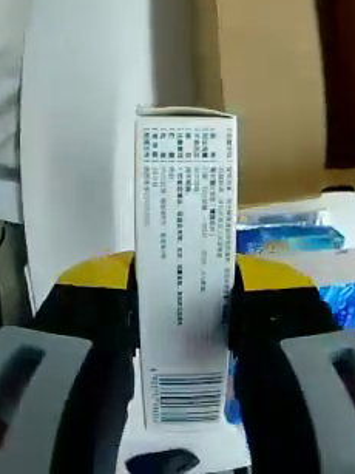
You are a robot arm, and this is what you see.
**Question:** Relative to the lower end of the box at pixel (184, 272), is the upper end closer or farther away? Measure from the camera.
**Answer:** Closer

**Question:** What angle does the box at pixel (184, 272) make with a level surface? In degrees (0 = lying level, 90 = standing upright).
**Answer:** 4°

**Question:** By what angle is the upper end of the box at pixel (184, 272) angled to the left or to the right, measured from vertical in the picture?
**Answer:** 0°

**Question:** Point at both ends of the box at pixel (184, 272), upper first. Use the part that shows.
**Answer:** (182, 108) and (184, 429)

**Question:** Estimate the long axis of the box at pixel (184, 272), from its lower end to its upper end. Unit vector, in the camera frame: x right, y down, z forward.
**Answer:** x=-0.01, y=-0.96, z=-0.27

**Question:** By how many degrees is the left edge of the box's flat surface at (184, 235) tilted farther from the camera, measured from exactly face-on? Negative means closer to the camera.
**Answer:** -3

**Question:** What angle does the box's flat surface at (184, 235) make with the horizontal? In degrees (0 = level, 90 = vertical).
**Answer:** 7°

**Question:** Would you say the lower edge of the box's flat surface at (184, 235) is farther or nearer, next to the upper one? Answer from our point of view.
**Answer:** Farther

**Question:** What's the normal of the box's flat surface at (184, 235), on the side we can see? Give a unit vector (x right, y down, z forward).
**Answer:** x=0.03, y=0.29, z=-0.96

